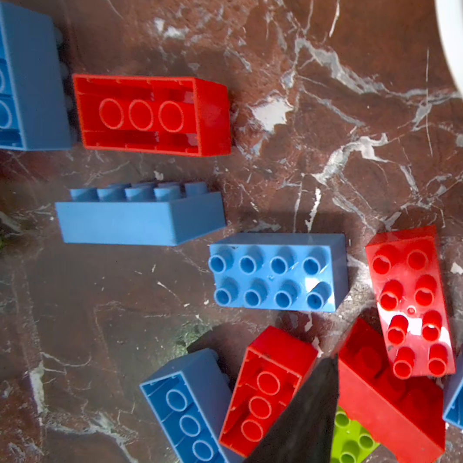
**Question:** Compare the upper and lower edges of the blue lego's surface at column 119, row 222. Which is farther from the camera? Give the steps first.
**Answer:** Normal (right, down, forward): (-0.62, 0.27, -0.73)
Result: lower

